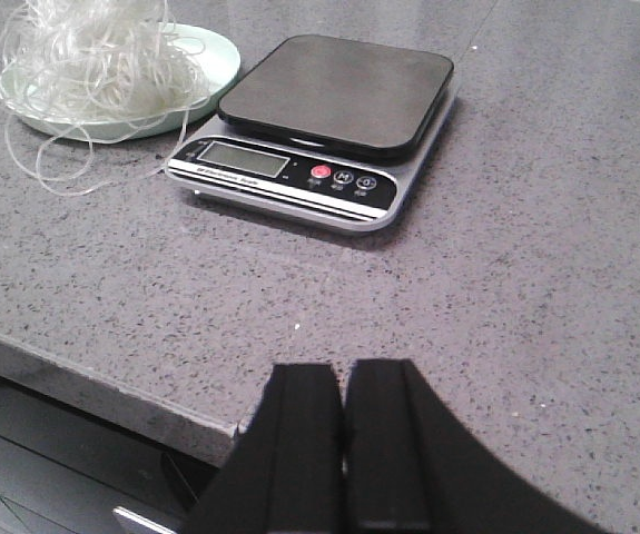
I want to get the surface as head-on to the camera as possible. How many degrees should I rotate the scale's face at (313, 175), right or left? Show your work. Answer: Normal (right, down, forward): (-0.07, -0.64, -0.77)
Result: Turn it 7° right
